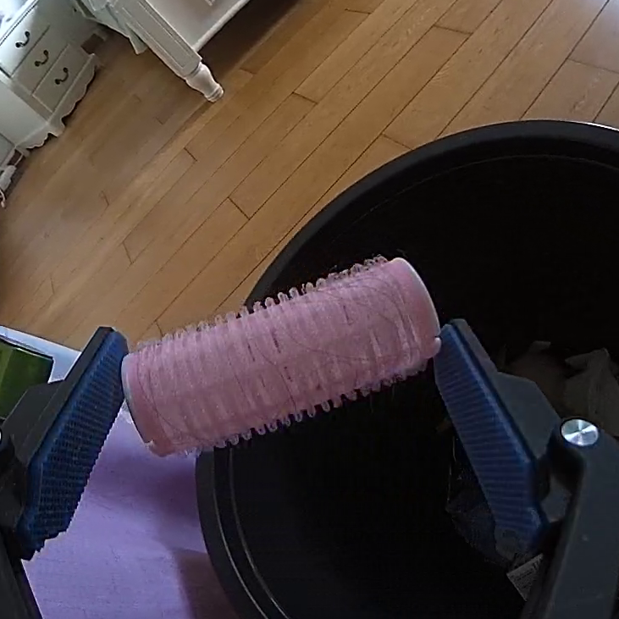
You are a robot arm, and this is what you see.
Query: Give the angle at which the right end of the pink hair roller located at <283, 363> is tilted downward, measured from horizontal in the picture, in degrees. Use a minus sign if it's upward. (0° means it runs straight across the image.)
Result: -21
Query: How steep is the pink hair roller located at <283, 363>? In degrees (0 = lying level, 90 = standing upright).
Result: 24°
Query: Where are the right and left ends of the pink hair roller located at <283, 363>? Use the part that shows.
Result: <431, 300> and <132, 417>
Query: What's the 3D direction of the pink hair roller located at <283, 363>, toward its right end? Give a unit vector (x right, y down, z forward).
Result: x=0.92, y=-0.37, z=0.10
